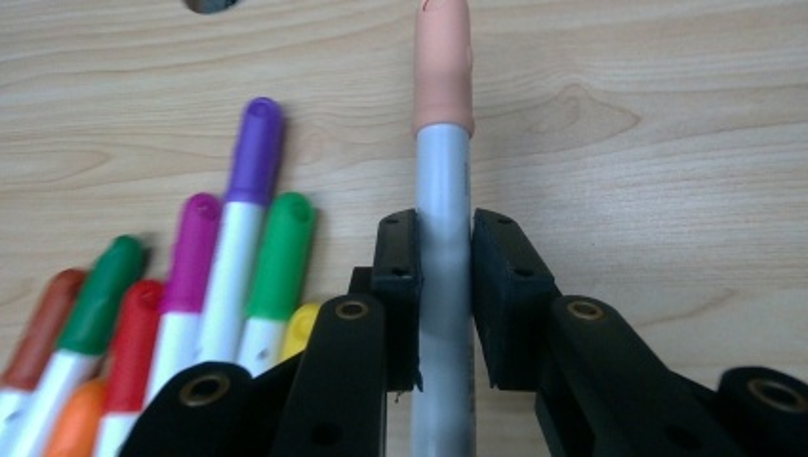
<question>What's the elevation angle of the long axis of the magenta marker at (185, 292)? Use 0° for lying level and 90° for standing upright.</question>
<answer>0°</answer>
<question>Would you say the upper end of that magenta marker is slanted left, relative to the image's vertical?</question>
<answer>no</answer>
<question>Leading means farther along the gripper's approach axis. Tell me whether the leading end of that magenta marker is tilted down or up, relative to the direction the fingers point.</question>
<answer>up</answer>
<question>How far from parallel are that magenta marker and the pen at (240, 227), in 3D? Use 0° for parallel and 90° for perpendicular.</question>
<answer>1°</answer>
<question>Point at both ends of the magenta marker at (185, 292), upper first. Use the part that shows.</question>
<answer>(207, 194) and (161, 401)</answer>
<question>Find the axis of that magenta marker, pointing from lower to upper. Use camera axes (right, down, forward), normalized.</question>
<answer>x=0.09, y=-0.96, z=0.27</answer>
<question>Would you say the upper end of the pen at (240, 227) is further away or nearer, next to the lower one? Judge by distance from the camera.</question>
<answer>further away</answer>
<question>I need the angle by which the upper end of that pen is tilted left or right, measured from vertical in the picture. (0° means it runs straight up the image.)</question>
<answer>13° right</answer>
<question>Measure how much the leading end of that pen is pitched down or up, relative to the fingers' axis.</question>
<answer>57° up</answer>
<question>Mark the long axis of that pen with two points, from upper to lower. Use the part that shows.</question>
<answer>(269, 100) and (210, 361)</answer>
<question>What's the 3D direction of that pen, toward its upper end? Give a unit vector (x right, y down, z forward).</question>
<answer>x=0.11, y=-0.96, z=0.27</answer>
